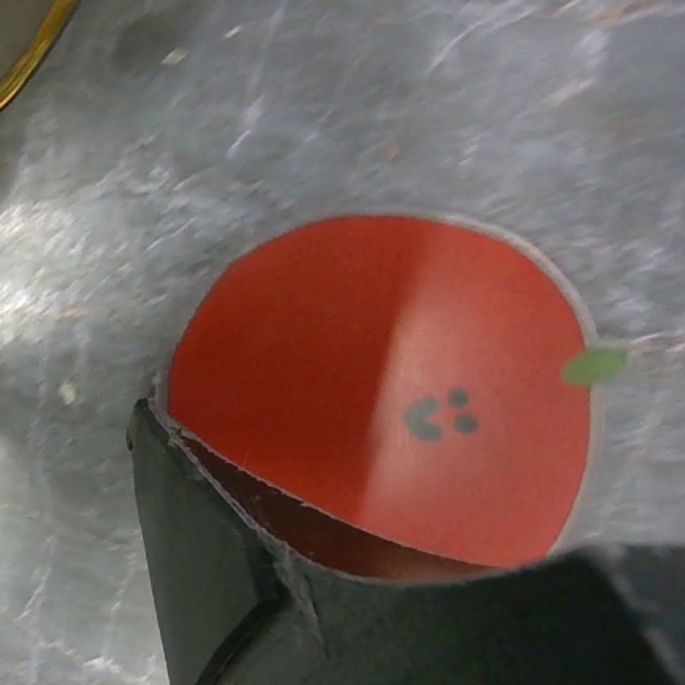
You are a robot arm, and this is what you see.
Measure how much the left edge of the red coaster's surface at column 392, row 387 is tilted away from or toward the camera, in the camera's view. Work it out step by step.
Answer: Normal (right, down, forward): (0.09, 0.17, -0.98)
Result: 9° toward.
